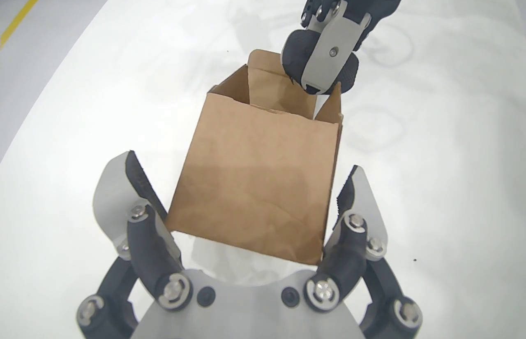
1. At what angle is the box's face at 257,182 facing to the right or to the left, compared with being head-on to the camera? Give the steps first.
Normal (right, down, forward): (0.11, -0.28, -0.95)
Result: 5° right.
